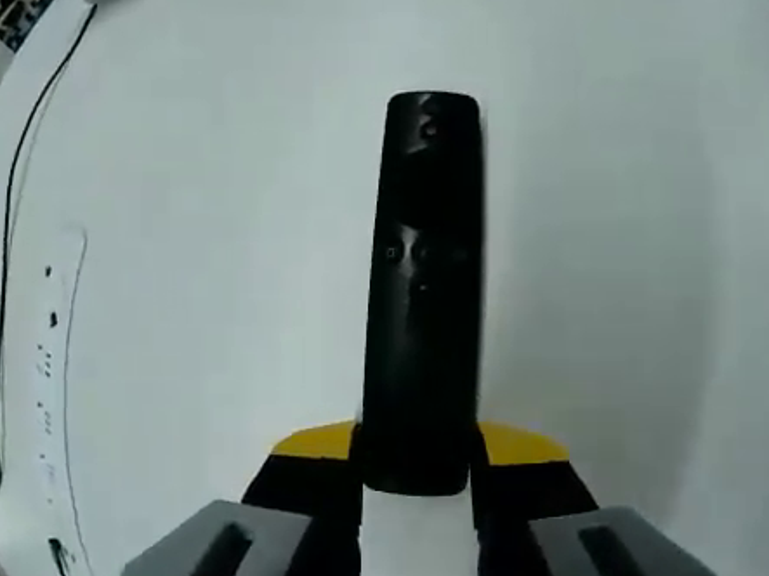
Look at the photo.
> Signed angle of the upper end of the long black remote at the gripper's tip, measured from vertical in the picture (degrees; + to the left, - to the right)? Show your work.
Ends: upper x=434, y=92; lower x=413, y=495
Result: -3
